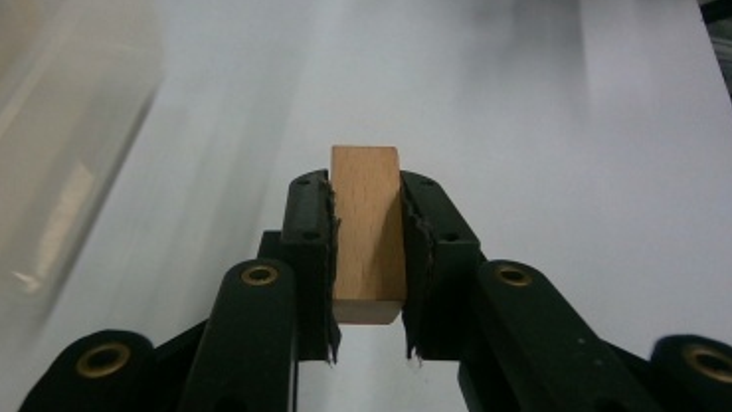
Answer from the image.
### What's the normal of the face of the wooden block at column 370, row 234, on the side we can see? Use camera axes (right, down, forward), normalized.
(0.06, -0.49, -0.87)

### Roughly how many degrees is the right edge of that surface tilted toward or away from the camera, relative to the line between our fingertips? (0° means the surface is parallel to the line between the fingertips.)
toward by 2°

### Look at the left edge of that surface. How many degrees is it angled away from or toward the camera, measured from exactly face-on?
toward by 5°

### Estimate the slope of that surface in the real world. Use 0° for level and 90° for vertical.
6°

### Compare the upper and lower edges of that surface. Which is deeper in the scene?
upper

